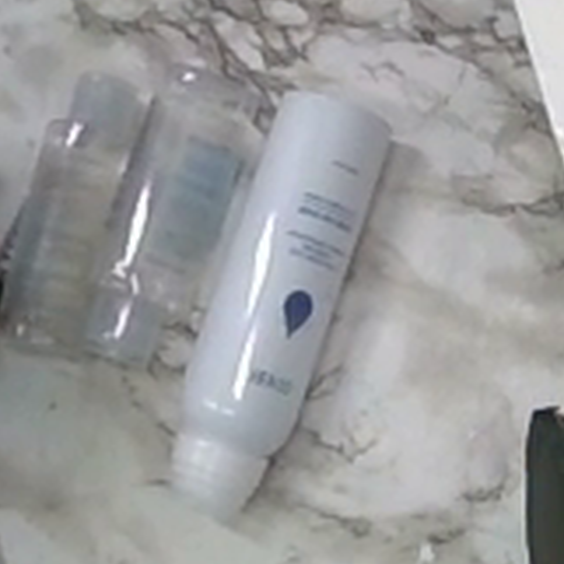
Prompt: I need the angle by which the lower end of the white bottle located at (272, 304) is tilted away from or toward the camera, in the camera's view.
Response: 5° toward

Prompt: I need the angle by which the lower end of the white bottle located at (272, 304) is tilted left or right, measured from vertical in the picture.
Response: 18° left

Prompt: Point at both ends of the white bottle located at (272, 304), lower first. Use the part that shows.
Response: (205, 511) and (338, 100)

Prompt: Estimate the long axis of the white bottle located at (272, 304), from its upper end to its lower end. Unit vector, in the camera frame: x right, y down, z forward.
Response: x=-0.31, y=0.95, z=-0.10

